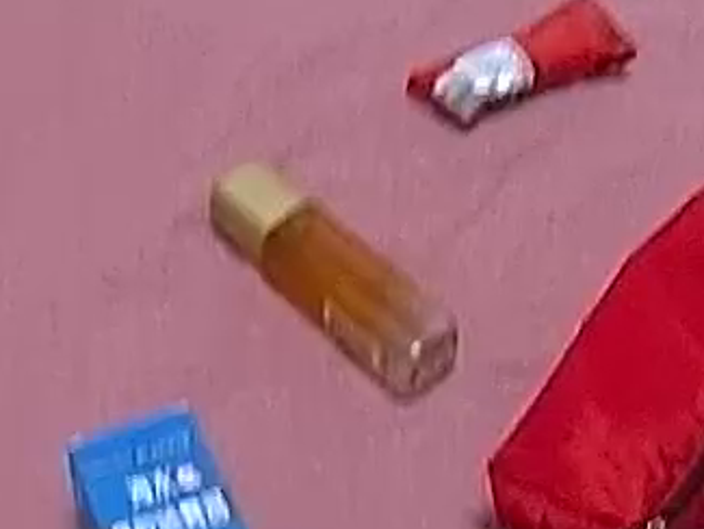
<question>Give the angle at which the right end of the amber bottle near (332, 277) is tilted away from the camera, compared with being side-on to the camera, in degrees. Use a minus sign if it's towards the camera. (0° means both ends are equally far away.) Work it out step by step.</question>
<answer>Ends: right (445, 378); left (219, 176)
Axis, left to right (right, down, forward): (0.68, 0.60, -0.43)
Result: -26</answer>
